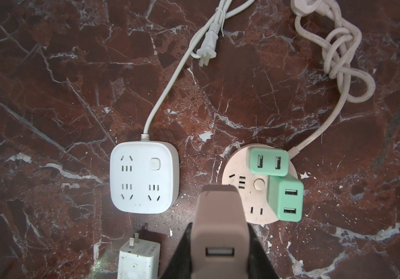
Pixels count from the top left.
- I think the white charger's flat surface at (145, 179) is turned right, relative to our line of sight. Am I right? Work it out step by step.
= Normal (right, down, forward): x=-0.22, y=0.01, z=-0.98
Result: no
